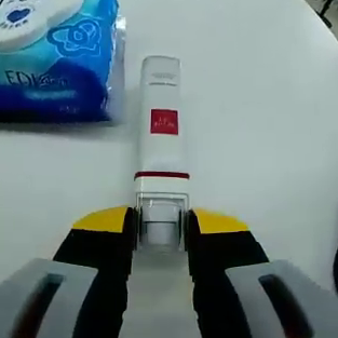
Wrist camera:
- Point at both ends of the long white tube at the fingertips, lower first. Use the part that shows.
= (161,249) and (160,56)
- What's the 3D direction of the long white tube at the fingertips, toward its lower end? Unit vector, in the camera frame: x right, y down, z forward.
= [0.02, 0.96, -0.29]
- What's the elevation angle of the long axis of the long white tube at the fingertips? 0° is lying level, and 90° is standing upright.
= 1°
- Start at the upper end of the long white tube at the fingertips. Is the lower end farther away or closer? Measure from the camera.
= Closer
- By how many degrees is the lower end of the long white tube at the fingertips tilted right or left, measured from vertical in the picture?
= 0°
